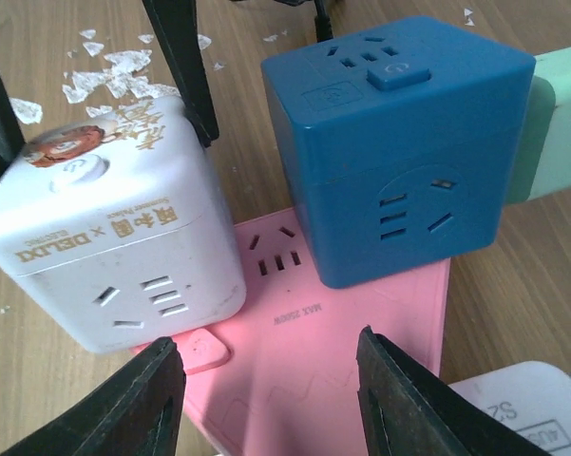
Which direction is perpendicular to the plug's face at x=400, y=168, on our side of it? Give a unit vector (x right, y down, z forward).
x=0.18, y=0.62, z=-0.76

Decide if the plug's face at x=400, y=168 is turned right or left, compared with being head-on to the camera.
right

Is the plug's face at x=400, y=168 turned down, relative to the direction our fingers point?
yes

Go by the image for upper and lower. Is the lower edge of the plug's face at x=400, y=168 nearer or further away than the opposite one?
further away

